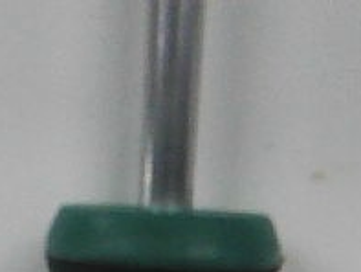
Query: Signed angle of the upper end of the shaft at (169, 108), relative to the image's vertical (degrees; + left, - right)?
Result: -2
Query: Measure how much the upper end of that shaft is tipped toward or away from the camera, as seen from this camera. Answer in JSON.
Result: {"direction": "away", "degrees": 5}
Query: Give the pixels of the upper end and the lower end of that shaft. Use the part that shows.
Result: (173, 0) and (166, 208)
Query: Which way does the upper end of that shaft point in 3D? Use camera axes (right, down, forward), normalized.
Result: [0.04, -1.00, 0.05]
